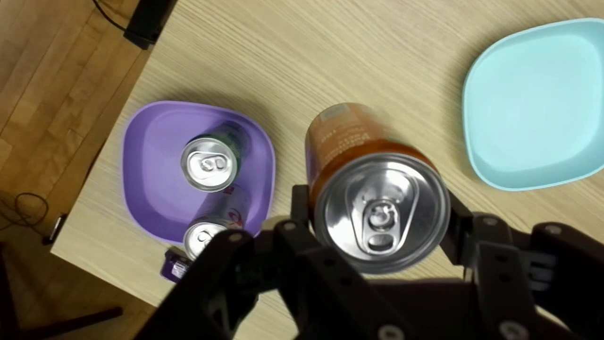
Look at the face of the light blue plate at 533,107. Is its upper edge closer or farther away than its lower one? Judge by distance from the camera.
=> Closer
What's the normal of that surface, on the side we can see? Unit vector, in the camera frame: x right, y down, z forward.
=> x=0.02, y=0.33, z=-0.94
